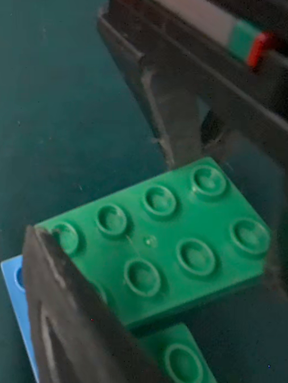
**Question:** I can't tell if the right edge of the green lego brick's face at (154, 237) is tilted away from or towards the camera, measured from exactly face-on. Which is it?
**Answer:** away from the camera

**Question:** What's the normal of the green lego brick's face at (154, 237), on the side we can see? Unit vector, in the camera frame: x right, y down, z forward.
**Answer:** [0.29, -0.30, -0.91]

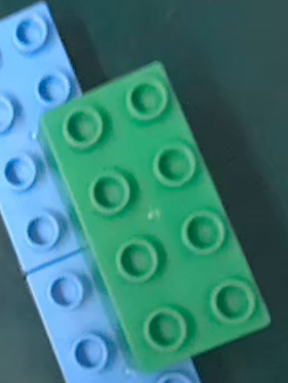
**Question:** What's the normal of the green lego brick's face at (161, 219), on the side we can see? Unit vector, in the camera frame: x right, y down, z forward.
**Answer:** [0.25, -0.17, -0.95]

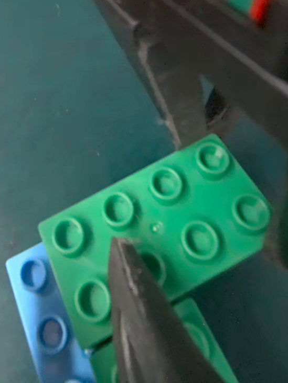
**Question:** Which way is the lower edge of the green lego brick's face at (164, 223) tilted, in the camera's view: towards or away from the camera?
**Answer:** towards the camera

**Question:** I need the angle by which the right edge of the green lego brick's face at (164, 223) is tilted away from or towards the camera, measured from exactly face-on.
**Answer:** 12 deg away from the camera

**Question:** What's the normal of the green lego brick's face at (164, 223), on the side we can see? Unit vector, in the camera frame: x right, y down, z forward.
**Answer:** [0.16, -0.23, -0.96]

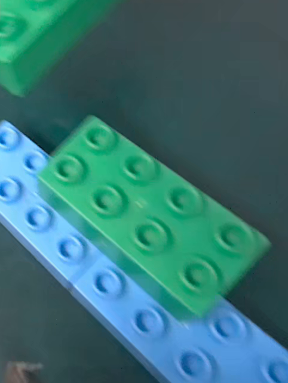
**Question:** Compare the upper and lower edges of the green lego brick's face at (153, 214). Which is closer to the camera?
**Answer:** the lower edge

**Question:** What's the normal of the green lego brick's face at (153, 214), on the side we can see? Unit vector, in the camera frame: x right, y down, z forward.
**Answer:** [0.23, -0.38, -0.90]

